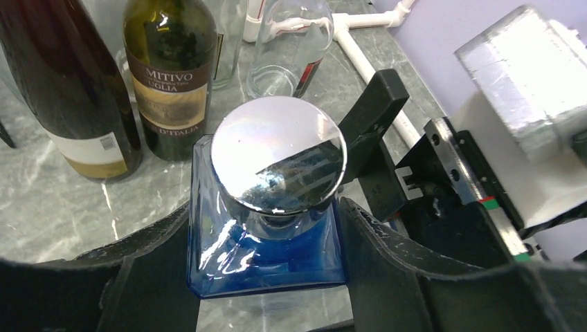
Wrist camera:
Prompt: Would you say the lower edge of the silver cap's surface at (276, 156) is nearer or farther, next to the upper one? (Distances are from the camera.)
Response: Nearer.

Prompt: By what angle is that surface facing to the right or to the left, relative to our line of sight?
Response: Right by 5 deg.

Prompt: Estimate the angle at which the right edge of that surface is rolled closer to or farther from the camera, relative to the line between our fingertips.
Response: Farther by 7 deg.

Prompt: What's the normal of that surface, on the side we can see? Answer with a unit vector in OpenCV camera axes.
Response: x=0.13, y=-0.45, z=-0.88

